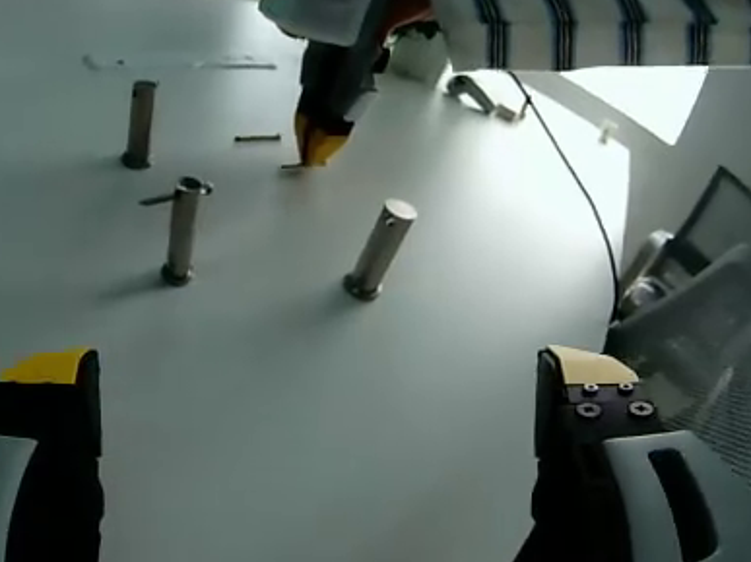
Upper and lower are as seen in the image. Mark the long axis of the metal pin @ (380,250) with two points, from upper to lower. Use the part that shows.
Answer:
(403,202) and (356,297)
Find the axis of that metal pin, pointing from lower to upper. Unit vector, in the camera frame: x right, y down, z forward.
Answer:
(0.36, -0.69, -0.63)
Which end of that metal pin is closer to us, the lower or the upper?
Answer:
the upper end
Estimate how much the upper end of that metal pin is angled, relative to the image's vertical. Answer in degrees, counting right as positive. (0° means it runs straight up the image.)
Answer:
26
